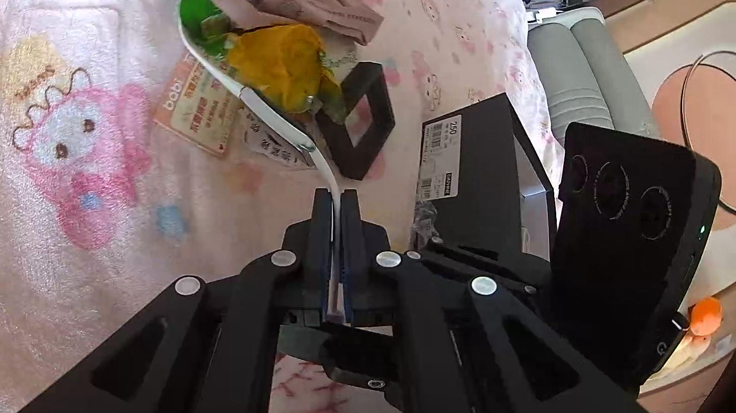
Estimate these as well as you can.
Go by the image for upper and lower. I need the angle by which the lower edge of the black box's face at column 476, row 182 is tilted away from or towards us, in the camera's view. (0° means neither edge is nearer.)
26 degrees towards us.
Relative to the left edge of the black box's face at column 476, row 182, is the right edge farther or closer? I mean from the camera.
Closer.
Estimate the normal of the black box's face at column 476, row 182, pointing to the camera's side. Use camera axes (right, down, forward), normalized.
[-0.61, -0.38, -0.70]
